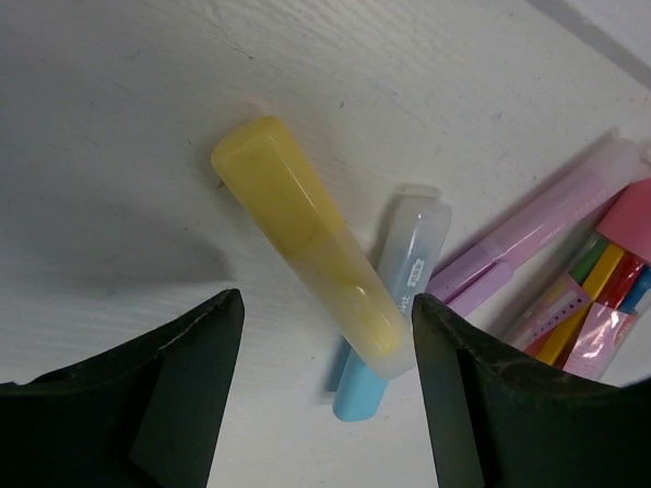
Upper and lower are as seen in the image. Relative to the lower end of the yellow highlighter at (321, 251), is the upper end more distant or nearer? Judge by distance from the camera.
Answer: nearer
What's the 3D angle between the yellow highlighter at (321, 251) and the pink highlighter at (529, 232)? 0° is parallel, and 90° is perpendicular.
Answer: 83 degrees
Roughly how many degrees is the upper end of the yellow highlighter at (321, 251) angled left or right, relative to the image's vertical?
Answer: 36 degrees left
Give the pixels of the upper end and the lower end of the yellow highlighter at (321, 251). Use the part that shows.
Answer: (234, 130) and (407, 370)
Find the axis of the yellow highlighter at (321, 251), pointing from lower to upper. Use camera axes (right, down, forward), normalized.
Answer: [-0.48, -0.69, -0.54]
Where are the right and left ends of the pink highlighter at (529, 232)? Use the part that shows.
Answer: (638, 146) and (437, 305)
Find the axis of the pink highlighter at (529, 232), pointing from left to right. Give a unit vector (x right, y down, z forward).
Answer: [0.77, -0.63, -0.11]
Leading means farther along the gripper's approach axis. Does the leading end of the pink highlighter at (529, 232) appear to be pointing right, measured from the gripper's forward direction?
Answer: yep
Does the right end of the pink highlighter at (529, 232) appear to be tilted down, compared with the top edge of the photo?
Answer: nope
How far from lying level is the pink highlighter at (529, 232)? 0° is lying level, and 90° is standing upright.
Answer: 1 degree
